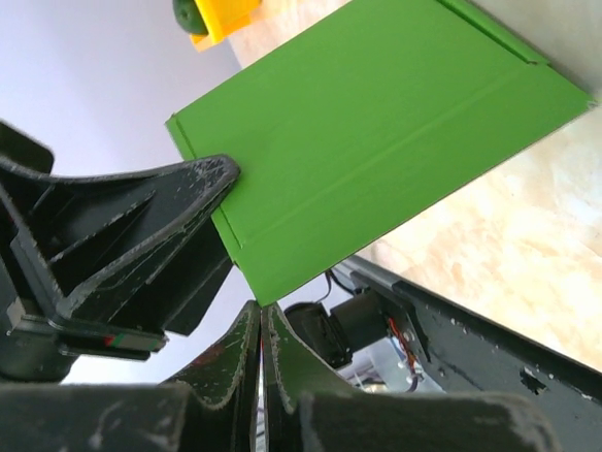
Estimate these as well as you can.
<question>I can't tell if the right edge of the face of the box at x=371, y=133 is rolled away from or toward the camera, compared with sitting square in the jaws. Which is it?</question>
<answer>toward</answer>
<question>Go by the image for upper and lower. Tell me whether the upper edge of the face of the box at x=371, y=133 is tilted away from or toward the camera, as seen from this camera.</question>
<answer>away</answer>
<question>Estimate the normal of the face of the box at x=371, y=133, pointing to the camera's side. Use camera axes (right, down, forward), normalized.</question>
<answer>(-0.25, -0.43, -0.87)</answer>
